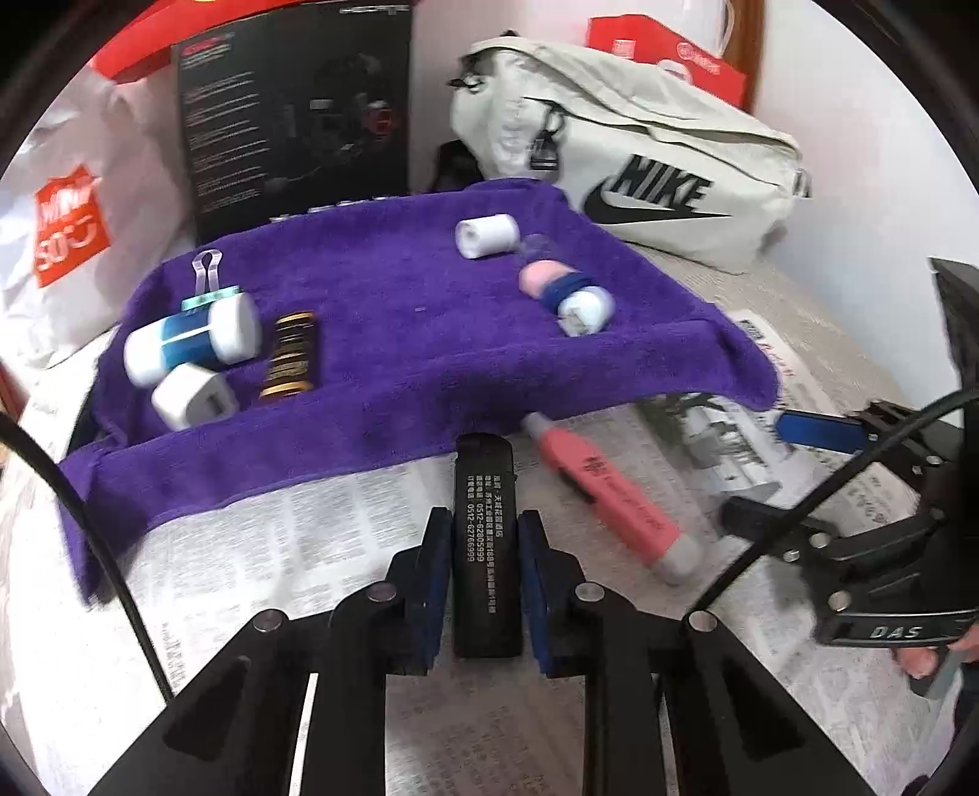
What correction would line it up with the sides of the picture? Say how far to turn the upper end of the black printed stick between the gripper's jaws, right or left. 0 degrees
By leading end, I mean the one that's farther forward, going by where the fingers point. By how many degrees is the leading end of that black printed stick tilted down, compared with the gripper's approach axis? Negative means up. -36
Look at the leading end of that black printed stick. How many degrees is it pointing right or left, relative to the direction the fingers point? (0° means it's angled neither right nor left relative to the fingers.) 1 degree right
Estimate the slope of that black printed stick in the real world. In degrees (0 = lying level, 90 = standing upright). 1 degree
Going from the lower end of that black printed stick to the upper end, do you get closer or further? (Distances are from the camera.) Further
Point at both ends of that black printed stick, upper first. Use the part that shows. (x=485, y=433) and (x=484, y=659)
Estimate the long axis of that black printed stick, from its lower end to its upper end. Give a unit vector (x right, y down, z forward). x=0.00, y=-0.74, z=0.68
